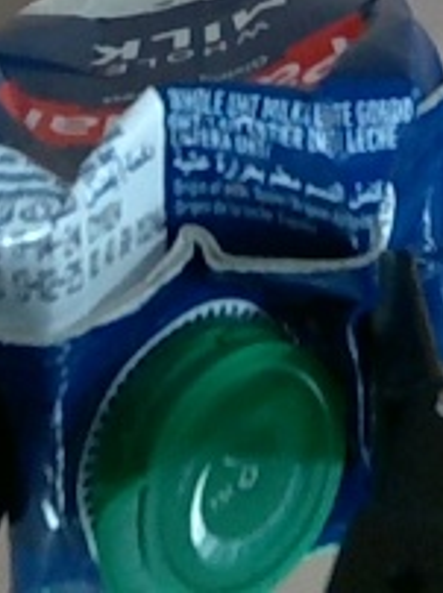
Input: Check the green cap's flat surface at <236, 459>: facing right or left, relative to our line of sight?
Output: Right.
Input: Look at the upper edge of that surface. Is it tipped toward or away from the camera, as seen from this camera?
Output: Toward the camera.
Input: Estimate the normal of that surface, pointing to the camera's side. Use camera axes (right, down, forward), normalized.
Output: [0.33, 0.40, -0.85]
